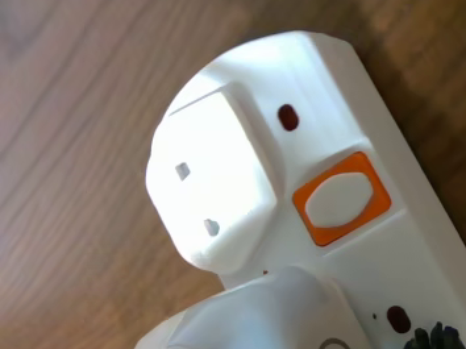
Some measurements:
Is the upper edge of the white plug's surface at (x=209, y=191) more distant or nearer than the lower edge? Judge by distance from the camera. Nearer.
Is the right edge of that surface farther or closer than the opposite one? Closer.
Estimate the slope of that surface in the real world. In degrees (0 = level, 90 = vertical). 1°.
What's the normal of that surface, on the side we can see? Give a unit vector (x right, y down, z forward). [-0.77, 0.12, -0.63]
